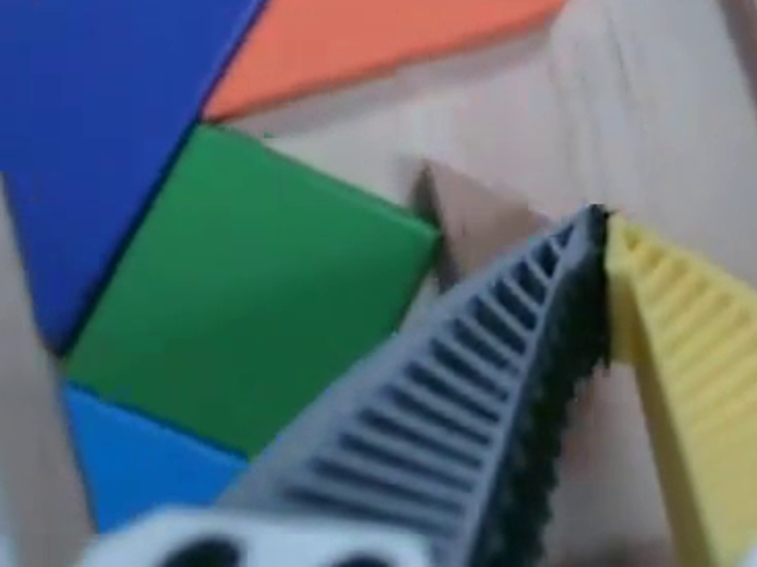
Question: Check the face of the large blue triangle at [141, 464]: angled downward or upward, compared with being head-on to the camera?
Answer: down

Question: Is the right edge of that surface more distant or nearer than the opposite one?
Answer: nearer

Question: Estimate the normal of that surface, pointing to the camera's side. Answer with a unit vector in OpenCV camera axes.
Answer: [-0.18, 0.12, -0.98]

